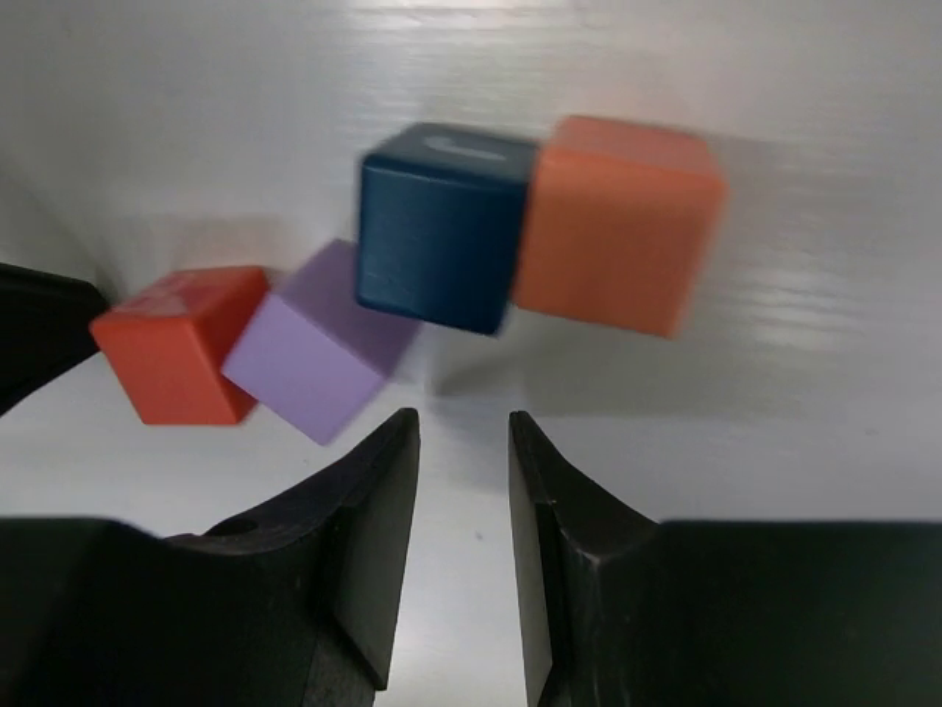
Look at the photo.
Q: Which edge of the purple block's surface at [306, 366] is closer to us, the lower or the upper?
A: upper
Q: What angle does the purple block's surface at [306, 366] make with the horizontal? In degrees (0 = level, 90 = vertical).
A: 4 deg
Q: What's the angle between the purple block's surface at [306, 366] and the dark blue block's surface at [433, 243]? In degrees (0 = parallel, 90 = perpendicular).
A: 4 deg
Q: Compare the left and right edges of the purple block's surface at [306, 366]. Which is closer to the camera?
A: right
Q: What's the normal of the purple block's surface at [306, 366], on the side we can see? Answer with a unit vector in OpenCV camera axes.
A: [-0.27, 0.47, -0.84]
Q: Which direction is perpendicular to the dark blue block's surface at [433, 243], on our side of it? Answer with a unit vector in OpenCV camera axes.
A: [-0.22, 0.52, -0.83]
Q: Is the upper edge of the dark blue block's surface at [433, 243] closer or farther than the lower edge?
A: closer
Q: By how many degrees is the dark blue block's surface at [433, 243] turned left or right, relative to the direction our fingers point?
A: 12 deg left
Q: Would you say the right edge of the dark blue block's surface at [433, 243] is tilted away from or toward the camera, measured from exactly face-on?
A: toward
